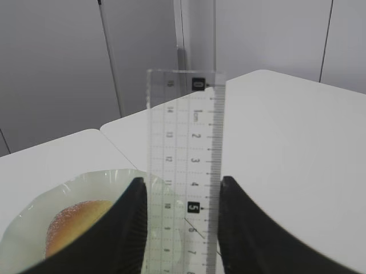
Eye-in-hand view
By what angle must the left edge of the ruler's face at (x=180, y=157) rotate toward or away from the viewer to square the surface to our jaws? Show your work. Normal (right, down, forward): (-0.12, 0.18, -0.98)
Line between the fingertips: (1.00, -0.01, 0.02)
Result: Turn it toward the viewer by 8 deg
